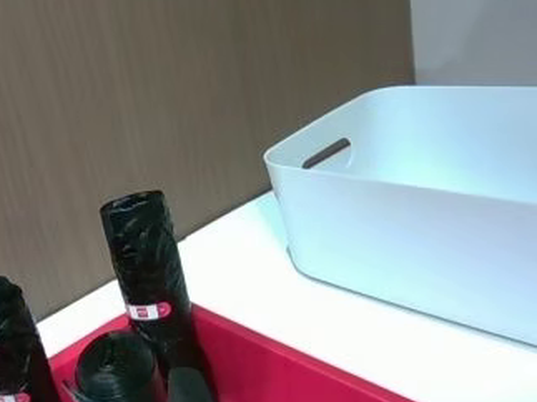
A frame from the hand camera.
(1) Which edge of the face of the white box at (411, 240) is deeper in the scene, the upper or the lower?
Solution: The lower edge.
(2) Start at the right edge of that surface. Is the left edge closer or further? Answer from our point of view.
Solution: Further.
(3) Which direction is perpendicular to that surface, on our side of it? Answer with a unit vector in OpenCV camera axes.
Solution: x=-0.63, y=0.47, z=-0.62
